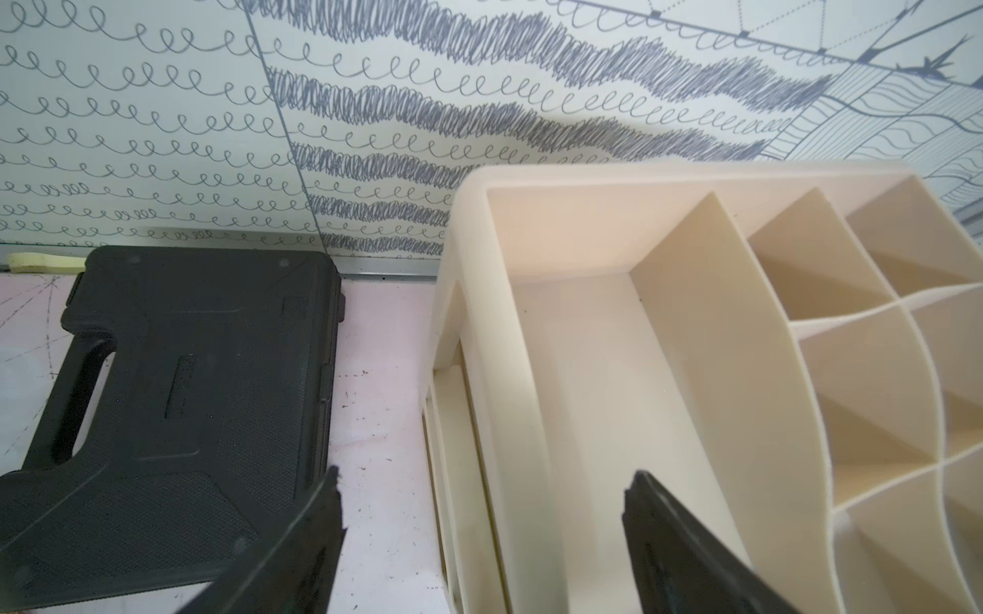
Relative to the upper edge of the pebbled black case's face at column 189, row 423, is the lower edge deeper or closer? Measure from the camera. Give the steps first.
Normal (right, down, forward): [0.22, -0.42, -0.88]
Result: closer

